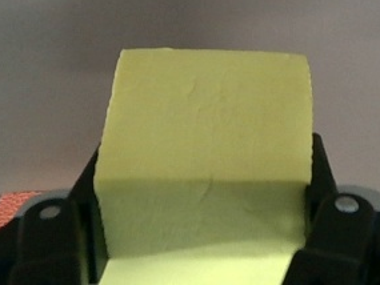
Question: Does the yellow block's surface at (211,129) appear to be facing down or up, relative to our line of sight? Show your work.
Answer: Normal (right, down, forward): (-0.06, -0.48, -0.88)
Result: up

